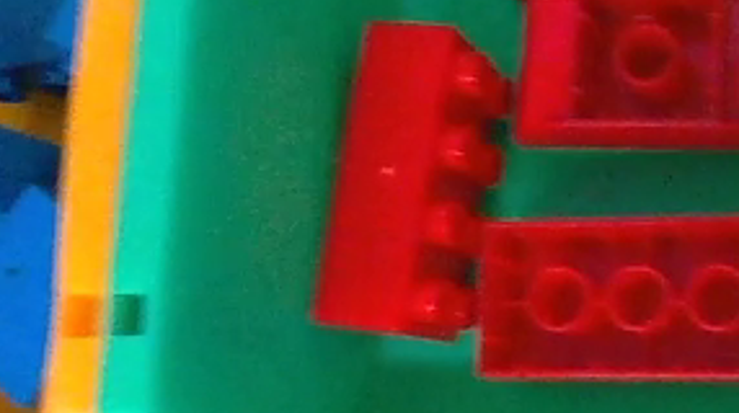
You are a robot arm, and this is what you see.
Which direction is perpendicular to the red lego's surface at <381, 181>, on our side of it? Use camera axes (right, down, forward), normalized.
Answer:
(-0.41, -0.20, -0.89)
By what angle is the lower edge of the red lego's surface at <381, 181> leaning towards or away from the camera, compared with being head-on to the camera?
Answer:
14 degrees towards the camera
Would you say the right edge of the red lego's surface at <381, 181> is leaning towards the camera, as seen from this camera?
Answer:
yep
